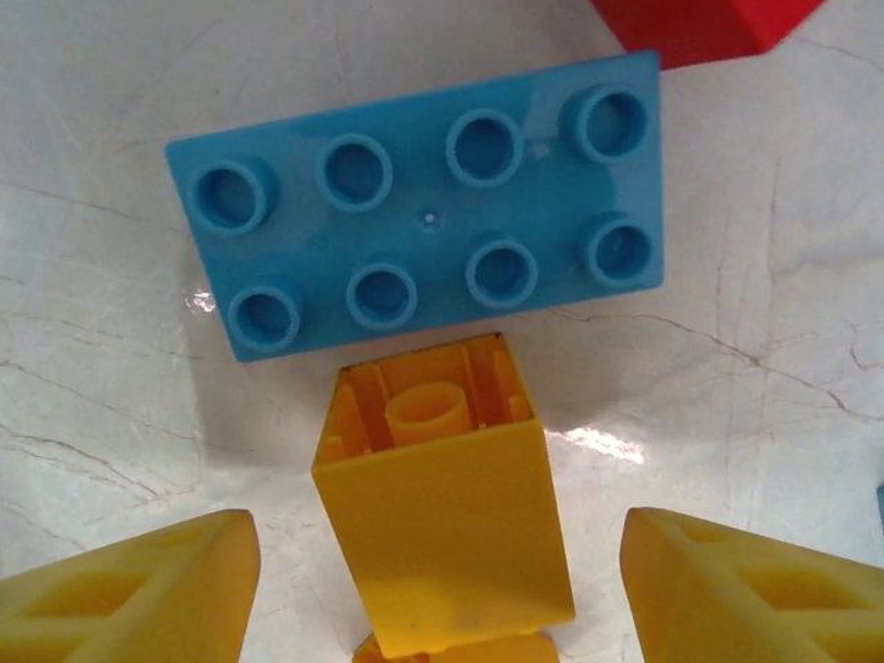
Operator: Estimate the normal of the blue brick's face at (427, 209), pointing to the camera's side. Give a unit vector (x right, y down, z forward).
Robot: [0.08, 0.37, -0.93]
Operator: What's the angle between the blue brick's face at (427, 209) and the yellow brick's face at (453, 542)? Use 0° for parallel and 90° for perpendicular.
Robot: 0 deg
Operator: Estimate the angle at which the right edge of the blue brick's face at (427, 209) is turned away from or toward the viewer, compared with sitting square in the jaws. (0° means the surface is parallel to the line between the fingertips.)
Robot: 4 deg away
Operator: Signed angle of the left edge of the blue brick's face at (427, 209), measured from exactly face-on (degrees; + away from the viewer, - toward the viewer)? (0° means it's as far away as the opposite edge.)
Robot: -3
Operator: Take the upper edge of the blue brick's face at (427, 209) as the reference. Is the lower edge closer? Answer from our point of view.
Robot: no
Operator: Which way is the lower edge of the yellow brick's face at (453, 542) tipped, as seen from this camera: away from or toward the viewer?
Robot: away
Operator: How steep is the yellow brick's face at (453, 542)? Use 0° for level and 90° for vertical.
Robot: 1 deg
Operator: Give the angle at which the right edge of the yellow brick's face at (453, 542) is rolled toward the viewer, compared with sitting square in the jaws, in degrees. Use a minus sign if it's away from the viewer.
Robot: -4
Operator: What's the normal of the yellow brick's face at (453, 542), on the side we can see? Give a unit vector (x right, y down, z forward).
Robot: [0.08, 0.37, -0.93]
